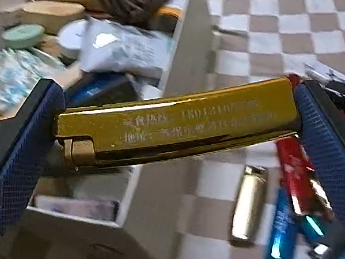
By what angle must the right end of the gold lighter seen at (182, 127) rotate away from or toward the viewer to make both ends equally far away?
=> Turn it toward the viewer by 4 degrees
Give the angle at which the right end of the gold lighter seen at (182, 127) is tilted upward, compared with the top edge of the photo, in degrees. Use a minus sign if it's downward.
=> 11
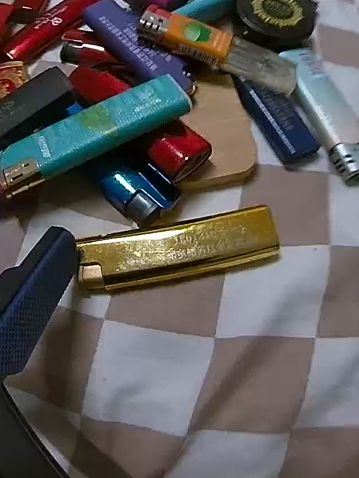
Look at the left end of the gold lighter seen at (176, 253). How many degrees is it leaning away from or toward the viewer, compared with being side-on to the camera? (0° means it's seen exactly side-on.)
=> Toward by 5 degrees
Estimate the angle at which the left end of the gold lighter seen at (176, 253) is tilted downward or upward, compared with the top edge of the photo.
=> Down by 11 degrees
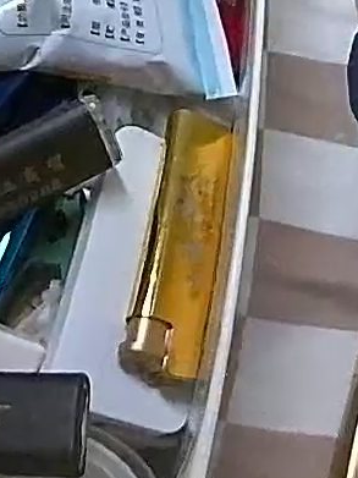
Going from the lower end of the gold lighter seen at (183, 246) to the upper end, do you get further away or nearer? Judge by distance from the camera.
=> Further away
